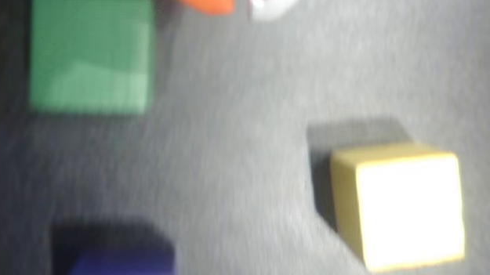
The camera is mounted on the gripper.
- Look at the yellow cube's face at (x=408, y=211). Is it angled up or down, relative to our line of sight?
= down
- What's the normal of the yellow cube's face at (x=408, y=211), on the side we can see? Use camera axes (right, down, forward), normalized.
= [0.06, 0.08, -0.99]
